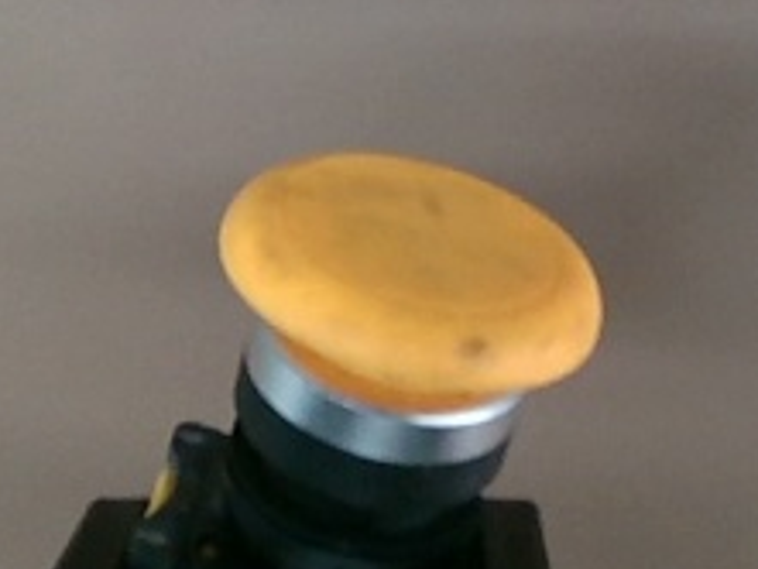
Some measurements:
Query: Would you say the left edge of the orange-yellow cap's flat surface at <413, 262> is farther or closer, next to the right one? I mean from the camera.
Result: closer
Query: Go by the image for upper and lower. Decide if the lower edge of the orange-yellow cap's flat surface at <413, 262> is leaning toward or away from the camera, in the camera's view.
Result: toward
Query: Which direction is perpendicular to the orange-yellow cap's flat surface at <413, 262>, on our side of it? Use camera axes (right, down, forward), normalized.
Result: x=0.15, y=-0.77, z=-0.61
